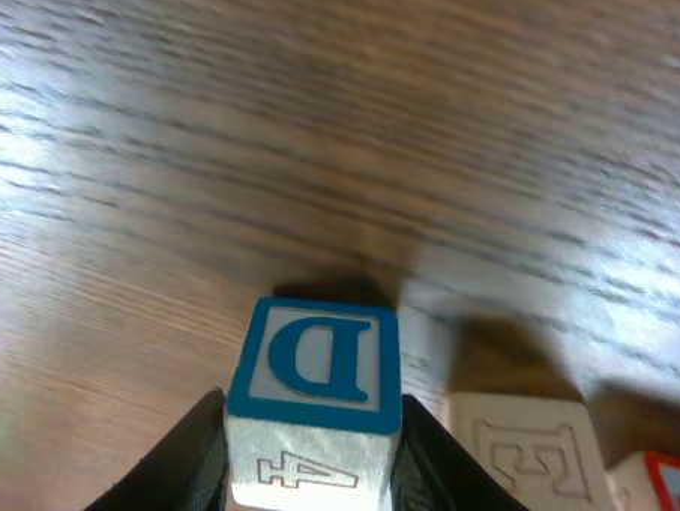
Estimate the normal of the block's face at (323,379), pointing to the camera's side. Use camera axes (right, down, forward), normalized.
[0.06, -0.76, -0.65]
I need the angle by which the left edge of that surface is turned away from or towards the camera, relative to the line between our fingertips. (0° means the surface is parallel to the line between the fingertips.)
towards by 1 degree
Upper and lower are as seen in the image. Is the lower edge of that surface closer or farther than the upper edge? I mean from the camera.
closer
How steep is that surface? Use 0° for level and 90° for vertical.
89 degrees
